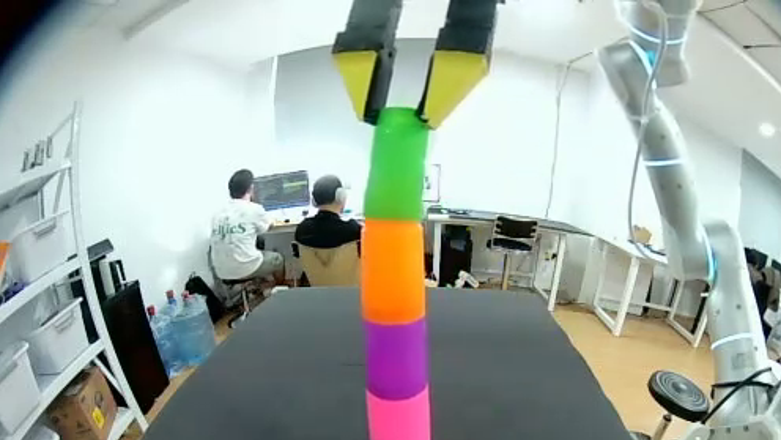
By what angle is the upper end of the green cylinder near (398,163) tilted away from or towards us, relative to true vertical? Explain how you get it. Ends: upper (403,108); lower (394,219)
Axis, lower to upper (right, down, forward): x=0.04, y=-0.99, z=-0.14
Up: x=0.00, y=-0.99, z=-0.11
Result: towards by 2 deg
